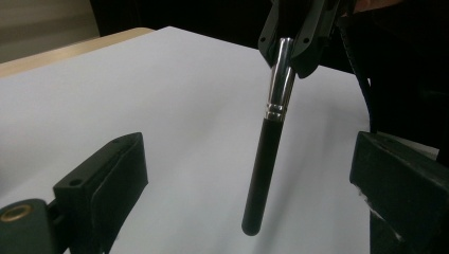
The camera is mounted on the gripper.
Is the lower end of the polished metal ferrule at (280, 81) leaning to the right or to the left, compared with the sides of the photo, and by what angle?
7° to the left
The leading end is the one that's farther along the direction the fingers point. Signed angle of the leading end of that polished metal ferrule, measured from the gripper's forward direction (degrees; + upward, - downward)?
70
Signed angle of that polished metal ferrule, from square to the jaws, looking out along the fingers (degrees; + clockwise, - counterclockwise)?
8
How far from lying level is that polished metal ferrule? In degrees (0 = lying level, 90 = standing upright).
49°
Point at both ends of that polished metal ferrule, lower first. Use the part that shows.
(276, 120) and (285, 38)
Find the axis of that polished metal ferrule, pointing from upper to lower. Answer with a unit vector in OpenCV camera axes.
[-0.13, 0.99, -0.04]
